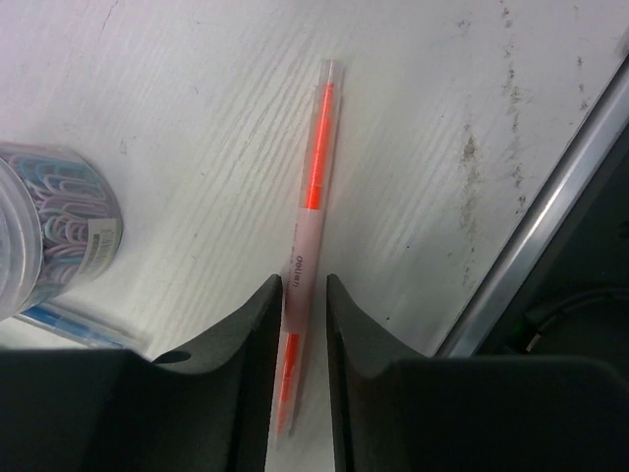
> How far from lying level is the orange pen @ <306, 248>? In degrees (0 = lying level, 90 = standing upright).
1°
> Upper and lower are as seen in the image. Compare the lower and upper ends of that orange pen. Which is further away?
lower
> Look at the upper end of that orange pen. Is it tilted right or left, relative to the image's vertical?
right
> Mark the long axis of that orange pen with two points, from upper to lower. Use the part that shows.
<332, 60> and <278, 443>
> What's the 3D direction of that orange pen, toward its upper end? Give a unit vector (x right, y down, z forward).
x=0.14, y=-0.98, z=-0.12
